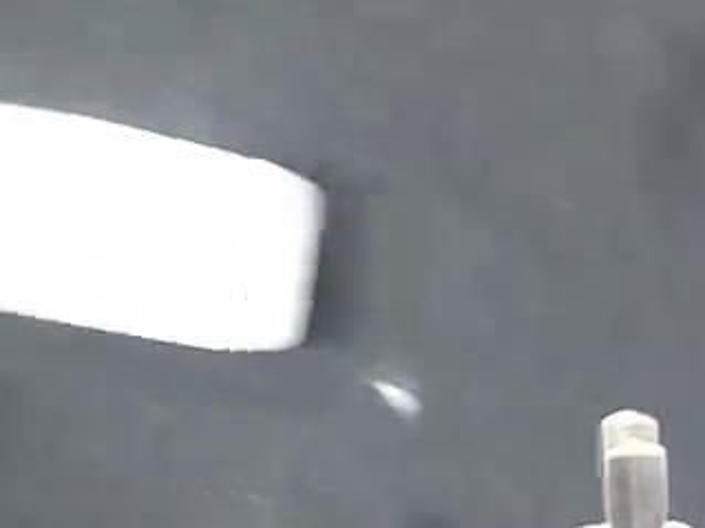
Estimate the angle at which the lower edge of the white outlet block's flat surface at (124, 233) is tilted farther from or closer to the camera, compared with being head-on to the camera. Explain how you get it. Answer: Normal (right, down, forward): [-0.24, 0.04, -0.97]
Result: 2 deg farther
